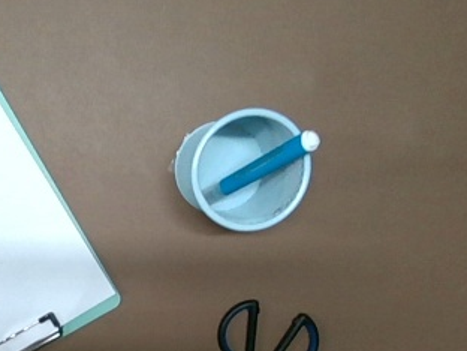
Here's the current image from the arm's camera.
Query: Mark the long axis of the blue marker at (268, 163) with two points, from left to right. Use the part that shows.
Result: (220, 189) and (318, 136)
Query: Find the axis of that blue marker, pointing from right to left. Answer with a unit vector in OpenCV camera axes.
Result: (-0.64, 0.35, 0.68)
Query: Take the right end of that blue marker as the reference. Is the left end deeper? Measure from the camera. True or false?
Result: true
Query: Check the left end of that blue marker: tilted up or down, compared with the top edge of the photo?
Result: down
